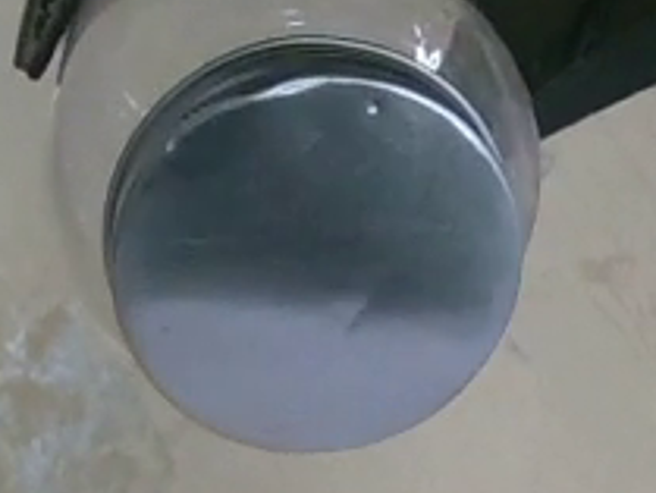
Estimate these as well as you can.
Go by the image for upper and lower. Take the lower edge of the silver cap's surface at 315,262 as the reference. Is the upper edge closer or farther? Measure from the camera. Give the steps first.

Normal (right, down, forward): [0.16, 0.40, -0.90]
Result: closer

